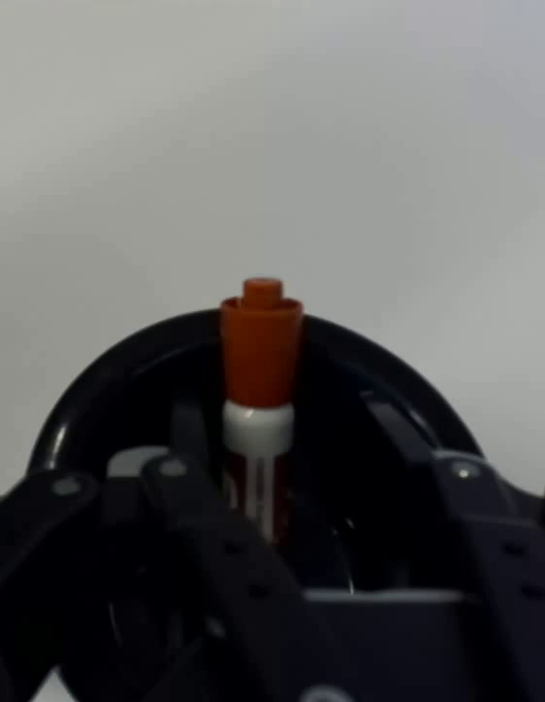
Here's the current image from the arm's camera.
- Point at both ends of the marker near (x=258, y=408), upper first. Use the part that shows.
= (x=260, y=278) and (x=256, y=542)
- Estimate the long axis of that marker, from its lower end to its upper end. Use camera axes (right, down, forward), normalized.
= [0.02, -0.98, -0.21]
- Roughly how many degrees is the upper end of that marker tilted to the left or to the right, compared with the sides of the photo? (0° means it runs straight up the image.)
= 1° right.
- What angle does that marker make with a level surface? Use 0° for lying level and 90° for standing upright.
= 42°.
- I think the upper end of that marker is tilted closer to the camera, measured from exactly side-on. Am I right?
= Yes.
